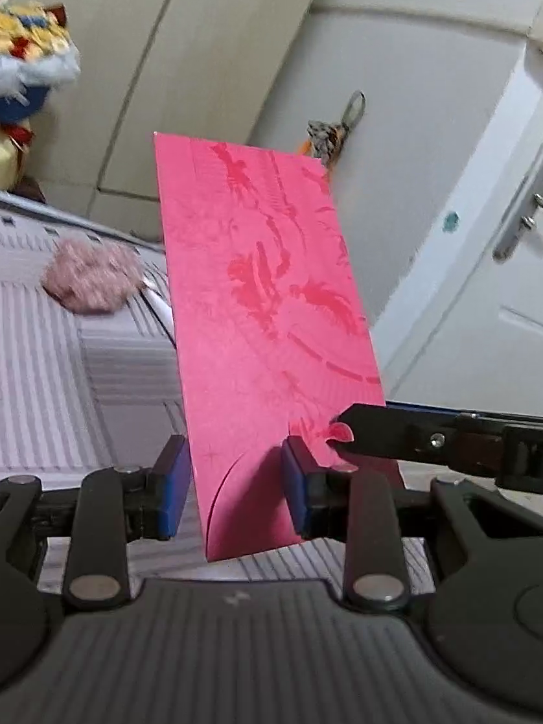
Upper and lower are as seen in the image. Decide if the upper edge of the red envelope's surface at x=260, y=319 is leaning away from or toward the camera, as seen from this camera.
Away from the camera.
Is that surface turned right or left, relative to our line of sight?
Right.
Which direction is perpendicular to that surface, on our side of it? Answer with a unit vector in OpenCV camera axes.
x=0.39, y=-0.28, z=-0.87
